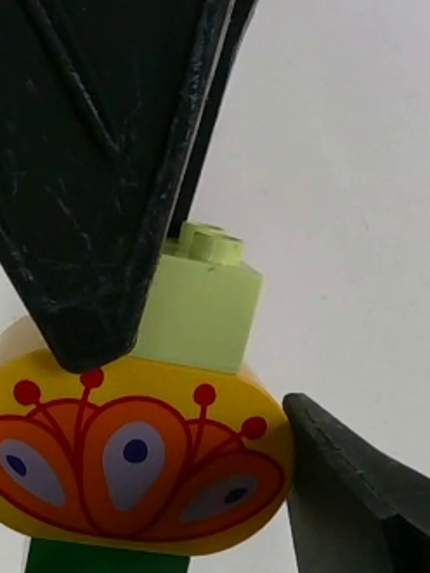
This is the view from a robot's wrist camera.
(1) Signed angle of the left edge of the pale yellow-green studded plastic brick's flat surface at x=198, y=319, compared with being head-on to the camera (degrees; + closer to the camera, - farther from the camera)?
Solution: 12
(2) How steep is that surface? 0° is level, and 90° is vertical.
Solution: 34 deg
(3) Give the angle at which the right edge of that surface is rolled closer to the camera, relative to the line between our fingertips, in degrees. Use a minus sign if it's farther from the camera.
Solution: -9
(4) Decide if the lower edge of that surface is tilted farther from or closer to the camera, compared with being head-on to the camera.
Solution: farther
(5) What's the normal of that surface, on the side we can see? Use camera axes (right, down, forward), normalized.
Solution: [0.22, 0.15, -0.96]
